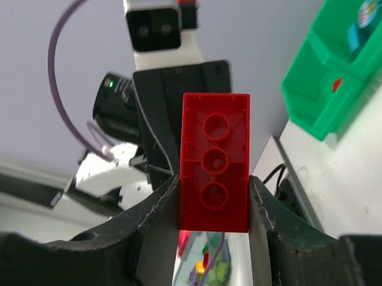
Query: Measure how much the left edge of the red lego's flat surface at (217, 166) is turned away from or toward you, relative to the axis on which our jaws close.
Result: 1° away from me
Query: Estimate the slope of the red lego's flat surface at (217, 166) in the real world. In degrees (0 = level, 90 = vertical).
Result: 75°
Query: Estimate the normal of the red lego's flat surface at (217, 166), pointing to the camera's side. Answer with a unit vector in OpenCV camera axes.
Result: x=-0.15, y=-0.14, z=-0.98
